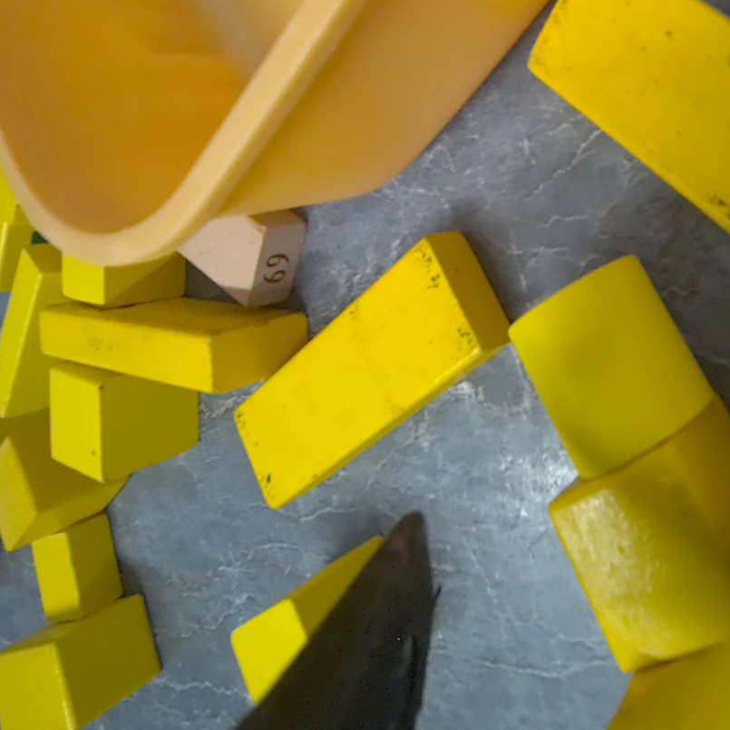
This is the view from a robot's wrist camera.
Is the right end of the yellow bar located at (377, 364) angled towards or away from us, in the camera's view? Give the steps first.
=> Ends: right (487, 270); left (246, 476)
Axis, left to right (right, down, forward): x=0.54, y=-0.44, z=-0.71
Result: towards
